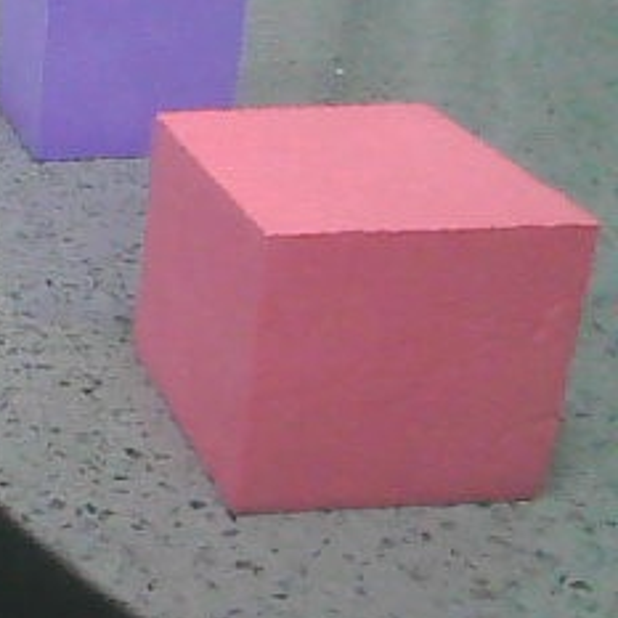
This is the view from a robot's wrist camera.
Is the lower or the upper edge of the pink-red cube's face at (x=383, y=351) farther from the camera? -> lower
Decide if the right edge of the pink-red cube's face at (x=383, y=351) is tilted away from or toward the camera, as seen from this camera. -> away
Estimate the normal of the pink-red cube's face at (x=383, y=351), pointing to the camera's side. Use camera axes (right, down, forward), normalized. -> x=0.37, y=0.49, z=-0.79
